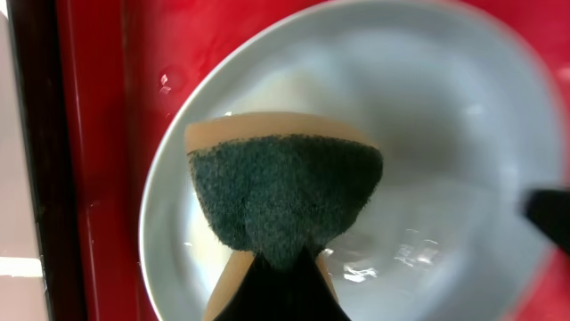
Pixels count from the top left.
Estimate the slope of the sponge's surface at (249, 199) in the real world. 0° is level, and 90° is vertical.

15 deg.

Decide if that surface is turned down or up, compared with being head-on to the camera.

Down.

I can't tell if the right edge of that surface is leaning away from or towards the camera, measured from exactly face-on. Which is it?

Towards.

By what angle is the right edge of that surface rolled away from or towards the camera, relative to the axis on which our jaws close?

4 deg towards.

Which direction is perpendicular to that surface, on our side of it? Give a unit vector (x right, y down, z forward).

(-0.08, 0.20, -0.98)

